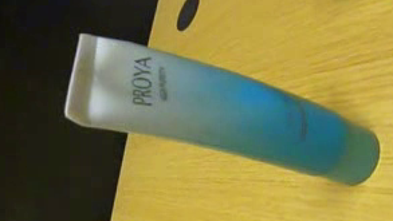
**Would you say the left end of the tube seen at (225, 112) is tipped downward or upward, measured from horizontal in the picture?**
upward

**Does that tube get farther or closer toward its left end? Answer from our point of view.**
closer

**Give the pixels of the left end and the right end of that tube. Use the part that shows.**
(68, 76) and (375, 166)

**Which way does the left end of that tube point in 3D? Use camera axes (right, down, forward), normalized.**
x=-0.89, y=-0.27, z=-0.38

